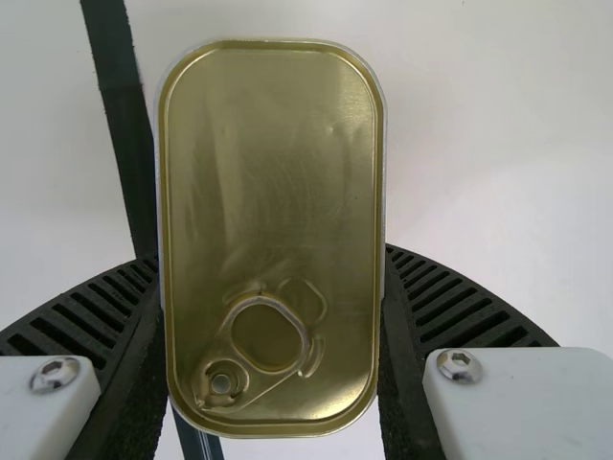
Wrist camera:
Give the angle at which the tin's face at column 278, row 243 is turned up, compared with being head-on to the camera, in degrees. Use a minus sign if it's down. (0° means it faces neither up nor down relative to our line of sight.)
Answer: -5
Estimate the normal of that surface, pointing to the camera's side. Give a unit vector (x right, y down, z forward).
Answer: x=0.06, y=0.04, z=-1.00
